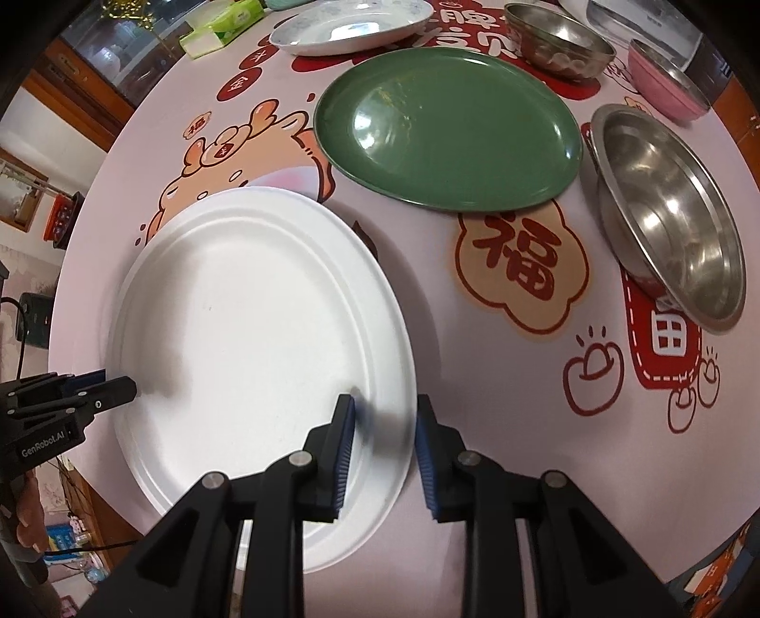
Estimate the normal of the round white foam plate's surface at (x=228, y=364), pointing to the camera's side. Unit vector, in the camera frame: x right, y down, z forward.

x=-0.15, y=-0.16, z=-0.98

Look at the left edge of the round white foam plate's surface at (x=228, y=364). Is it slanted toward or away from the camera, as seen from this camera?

away

